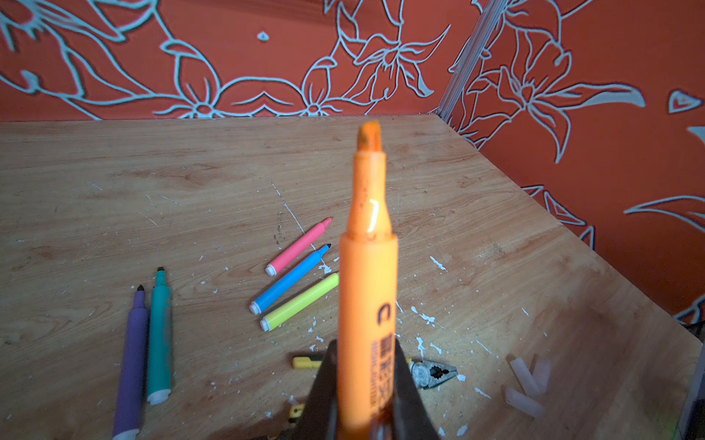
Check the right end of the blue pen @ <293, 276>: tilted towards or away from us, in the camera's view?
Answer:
away from us
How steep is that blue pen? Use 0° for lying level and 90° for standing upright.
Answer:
0 degrees
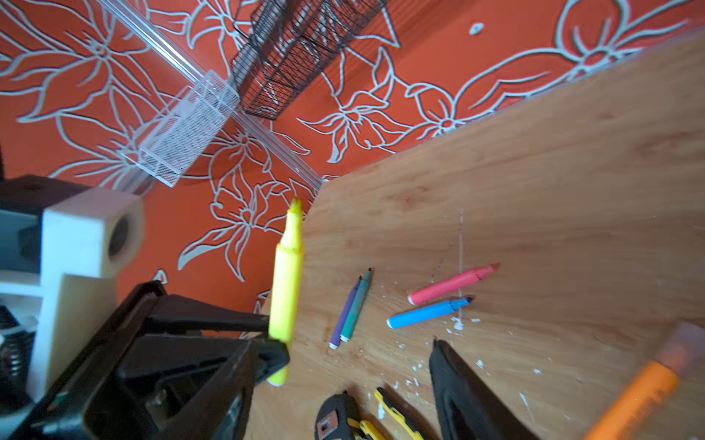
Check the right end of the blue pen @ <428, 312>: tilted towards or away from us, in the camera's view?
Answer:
towards us
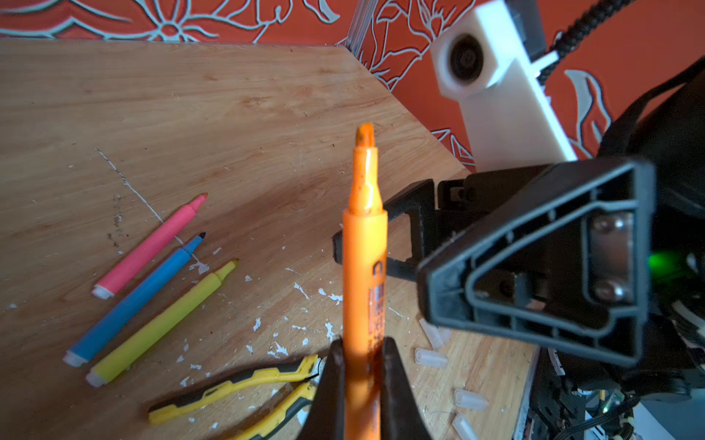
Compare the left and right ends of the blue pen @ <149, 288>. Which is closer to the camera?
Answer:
the left end
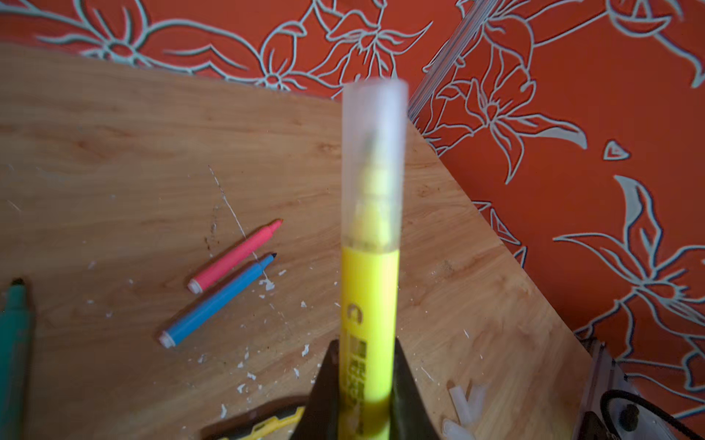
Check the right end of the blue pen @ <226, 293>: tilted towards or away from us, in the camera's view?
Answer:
away from us
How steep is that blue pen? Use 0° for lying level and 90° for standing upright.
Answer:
1 degree
